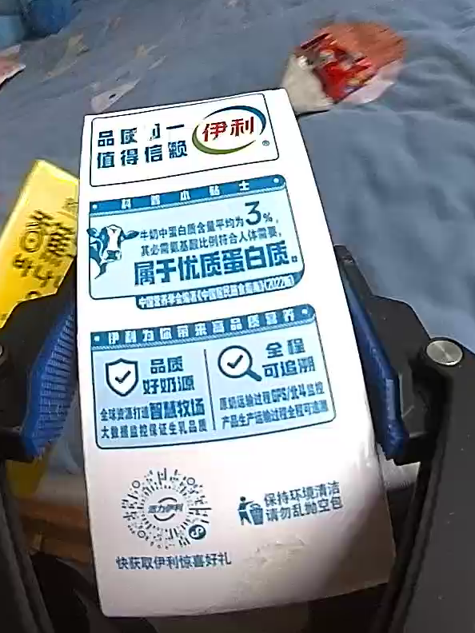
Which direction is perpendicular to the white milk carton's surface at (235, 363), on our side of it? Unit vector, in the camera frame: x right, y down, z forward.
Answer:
[0.00, -0.29, -0.96]
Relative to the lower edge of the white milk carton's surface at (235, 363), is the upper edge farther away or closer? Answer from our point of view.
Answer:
Farther away.
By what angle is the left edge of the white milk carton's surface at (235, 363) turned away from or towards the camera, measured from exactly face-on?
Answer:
0°.
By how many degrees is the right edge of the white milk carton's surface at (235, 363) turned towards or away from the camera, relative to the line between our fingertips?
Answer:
Towards the camera by 3°.
